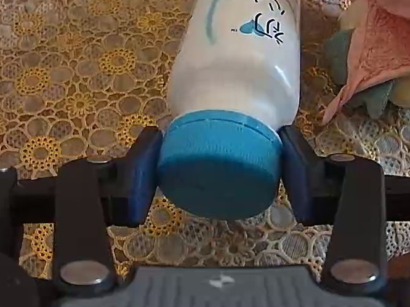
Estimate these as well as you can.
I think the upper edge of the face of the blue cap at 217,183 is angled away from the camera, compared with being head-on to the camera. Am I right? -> No.
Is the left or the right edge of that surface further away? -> Left.
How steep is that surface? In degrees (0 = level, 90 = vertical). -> 73 degrees.
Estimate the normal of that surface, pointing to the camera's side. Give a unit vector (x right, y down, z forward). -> (-0.12, 0.70, -0.70)
